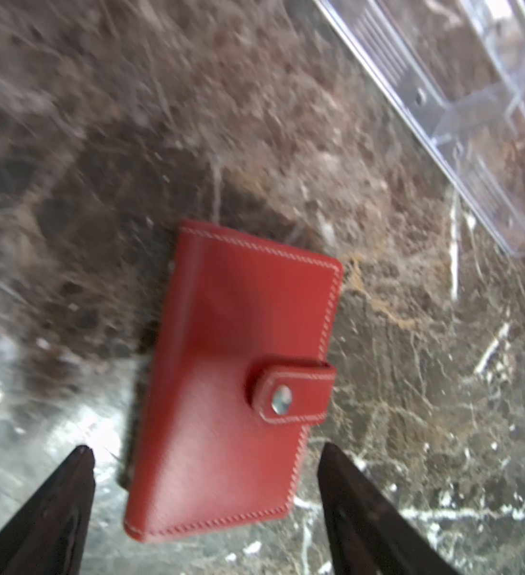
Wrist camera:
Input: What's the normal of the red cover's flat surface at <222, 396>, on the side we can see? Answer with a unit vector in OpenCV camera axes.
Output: (0.52, 0.16, -0.84)
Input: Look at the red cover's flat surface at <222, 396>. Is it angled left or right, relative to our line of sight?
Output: Right.
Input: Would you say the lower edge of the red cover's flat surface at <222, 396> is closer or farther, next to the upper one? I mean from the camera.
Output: Farther.
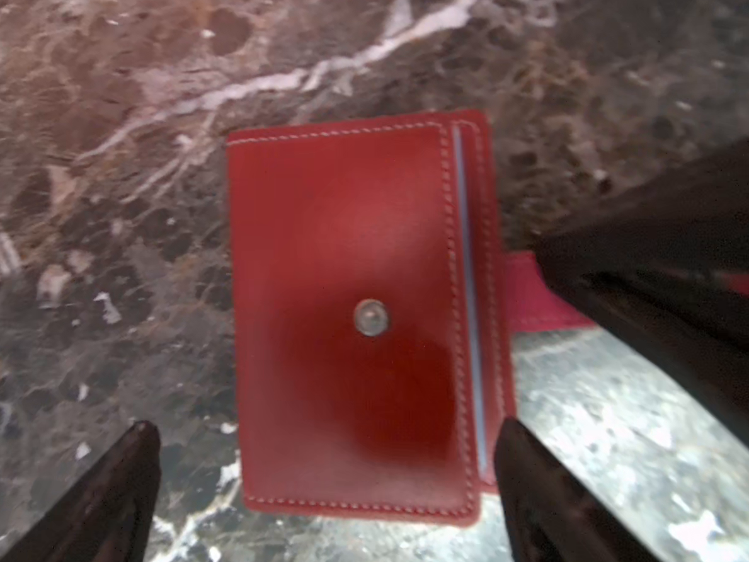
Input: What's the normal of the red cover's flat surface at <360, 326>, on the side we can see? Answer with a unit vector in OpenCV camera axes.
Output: (-0.10, 0.13, -0.99)
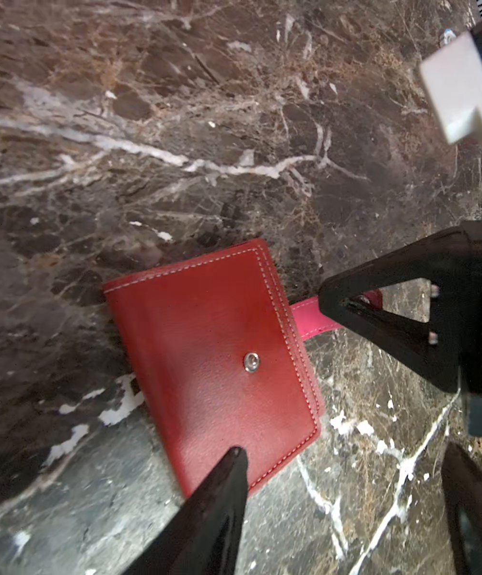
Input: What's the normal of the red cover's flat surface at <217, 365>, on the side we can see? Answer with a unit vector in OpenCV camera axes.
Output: (0.37, -0.14, -0.92)
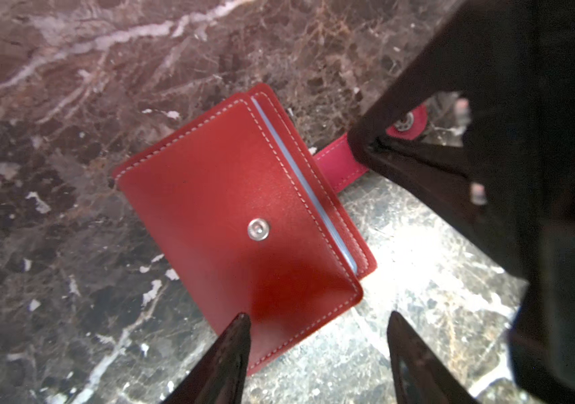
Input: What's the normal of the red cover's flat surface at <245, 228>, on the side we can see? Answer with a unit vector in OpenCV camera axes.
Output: (-0.08, 0.08, -0.99)
